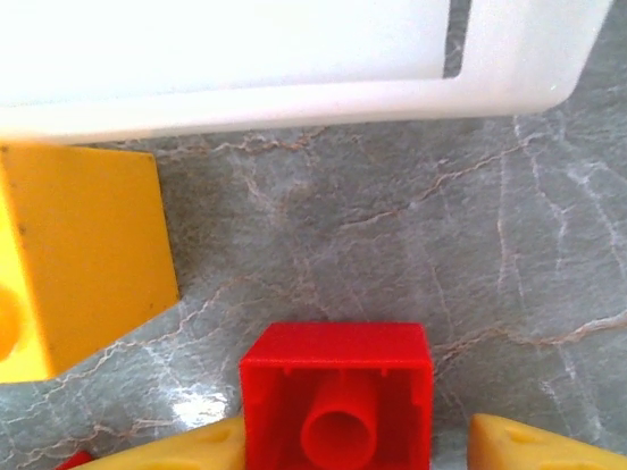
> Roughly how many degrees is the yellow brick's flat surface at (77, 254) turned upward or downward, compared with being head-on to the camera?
7 degrees up
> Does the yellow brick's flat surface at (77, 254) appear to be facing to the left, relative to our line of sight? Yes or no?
no
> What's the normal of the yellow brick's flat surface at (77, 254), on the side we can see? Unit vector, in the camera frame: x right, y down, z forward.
x=0.98, y=-0.07, z=-0.17
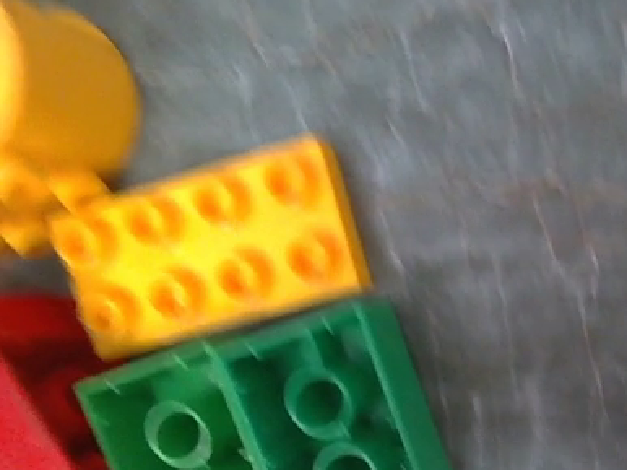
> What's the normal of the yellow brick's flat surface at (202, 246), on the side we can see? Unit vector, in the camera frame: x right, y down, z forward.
x=-0.38, y=-0.07, z=-0.92
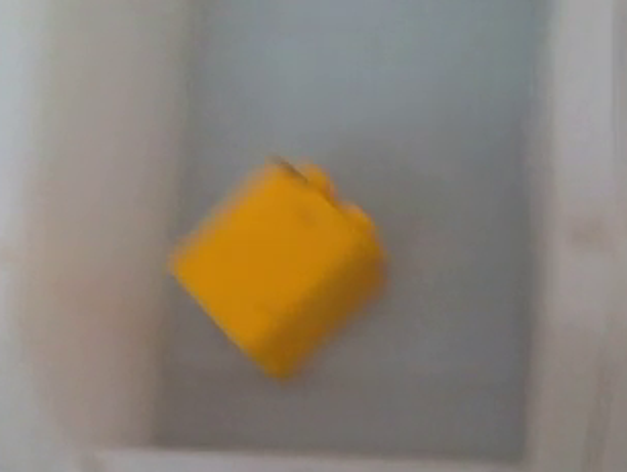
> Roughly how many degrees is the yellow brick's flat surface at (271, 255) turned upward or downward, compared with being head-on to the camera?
20 degrees up
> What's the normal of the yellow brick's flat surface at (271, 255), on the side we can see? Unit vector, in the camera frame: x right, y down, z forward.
x=-0.19, y=-0.35, z=-0.92
